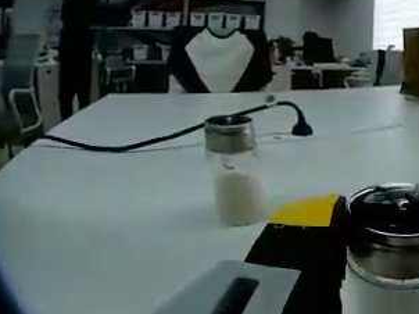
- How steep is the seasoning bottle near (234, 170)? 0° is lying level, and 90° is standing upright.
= 89 degrees.
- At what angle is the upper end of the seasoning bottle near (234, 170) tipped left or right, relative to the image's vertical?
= Left by 8 degrees.
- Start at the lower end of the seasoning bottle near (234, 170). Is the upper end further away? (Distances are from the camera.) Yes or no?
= No.
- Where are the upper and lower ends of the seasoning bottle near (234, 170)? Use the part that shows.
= (228, 116) and (244, 224)
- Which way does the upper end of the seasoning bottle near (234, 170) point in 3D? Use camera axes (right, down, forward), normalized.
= x=-0.11, y=-0.93, z=-0.34
